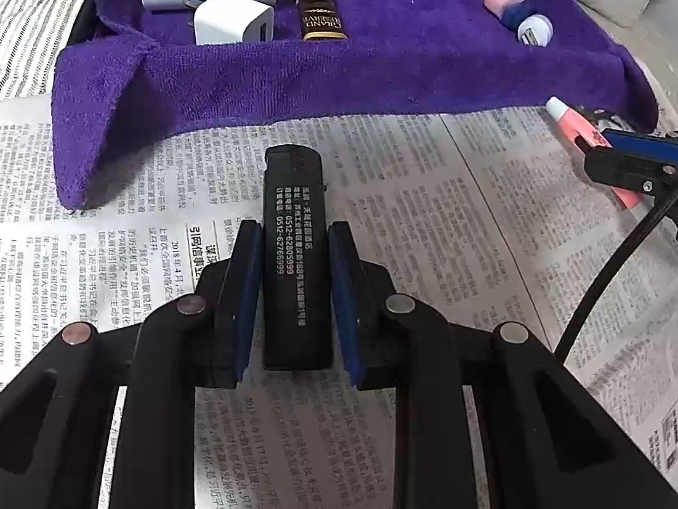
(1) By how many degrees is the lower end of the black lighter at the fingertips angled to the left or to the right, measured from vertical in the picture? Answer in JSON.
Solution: {"direction": "right", "degrees": 2}
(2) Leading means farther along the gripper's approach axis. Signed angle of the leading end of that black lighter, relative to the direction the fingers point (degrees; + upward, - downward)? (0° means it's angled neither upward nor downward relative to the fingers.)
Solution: 37
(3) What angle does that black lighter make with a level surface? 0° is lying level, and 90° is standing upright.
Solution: 1 deg
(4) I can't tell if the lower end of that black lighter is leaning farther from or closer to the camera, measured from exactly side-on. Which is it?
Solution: closer
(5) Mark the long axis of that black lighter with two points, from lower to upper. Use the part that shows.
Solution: x=300, y=371 and x=292, y=144
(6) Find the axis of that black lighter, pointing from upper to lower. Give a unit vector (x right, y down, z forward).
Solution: [0.09, 0.94, -0.33]
